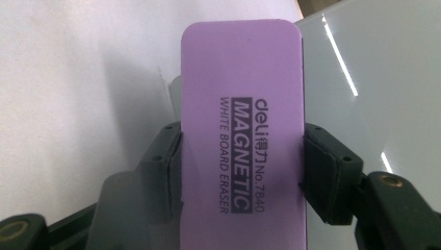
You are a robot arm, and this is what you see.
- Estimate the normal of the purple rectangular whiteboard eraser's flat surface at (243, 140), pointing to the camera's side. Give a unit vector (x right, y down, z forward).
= [-0.05, -0.04, -1.00]
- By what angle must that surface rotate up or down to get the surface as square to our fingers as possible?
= turn it 20 degrees down
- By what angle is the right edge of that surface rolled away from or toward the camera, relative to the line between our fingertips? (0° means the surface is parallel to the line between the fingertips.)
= 3 degrees toward the camera
